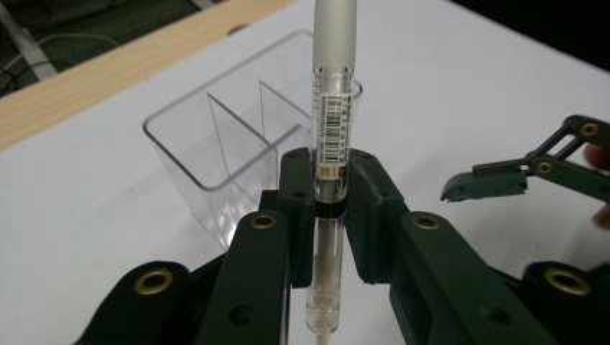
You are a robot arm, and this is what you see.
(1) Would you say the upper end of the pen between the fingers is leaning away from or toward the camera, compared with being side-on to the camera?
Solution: toward
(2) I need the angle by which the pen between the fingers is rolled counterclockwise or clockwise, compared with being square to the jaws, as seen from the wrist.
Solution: clockwise by 1 deg
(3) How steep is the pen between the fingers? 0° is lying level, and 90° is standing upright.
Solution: 46 deg
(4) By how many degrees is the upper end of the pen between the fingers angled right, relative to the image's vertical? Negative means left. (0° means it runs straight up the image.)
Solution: 2
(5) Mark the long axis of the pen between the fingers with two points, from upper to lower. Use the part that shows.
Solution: 337,0 and 324,344
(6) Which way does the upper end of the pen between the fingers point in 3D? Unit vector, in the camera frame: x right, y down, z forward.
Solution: [0.02, -0.97, -0.24]
